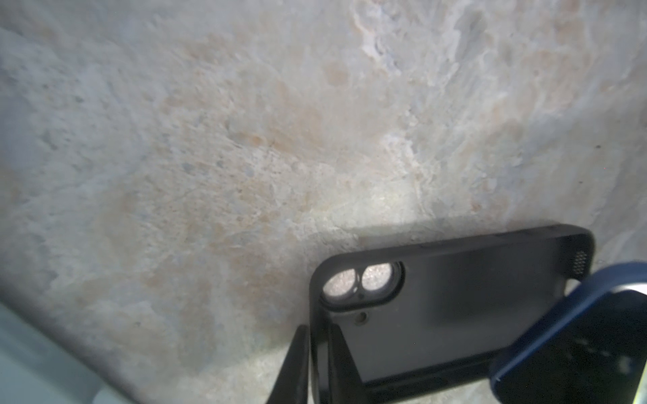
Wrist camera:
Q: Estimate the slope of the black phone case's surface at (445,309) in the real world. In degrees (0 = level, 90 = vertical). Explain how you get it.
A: Normal (right, down, forward): x=0.25, y=0.21, z=-0.95
Up: x=0.23, y=0.19, z=-0.96
Result: 2 deg
